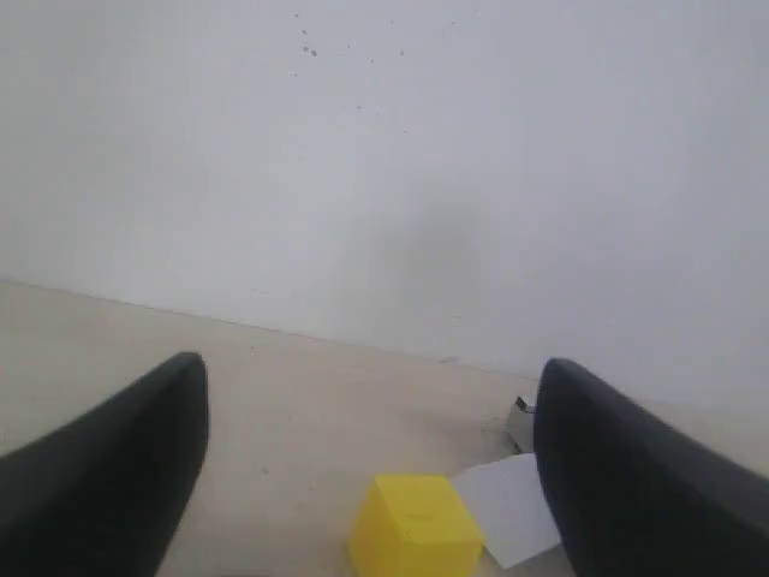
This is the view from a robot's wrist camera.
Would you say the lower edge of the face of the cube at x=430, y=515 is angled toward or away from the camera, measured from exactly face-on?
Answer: Toward the camera
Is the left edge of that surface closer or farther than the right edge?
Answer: Closer
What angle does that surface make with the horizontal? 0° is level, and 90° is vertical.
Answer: 0°
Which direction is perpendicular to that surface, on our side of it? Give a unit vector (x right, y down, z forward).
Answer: [0.30, -0.90, -0.32]
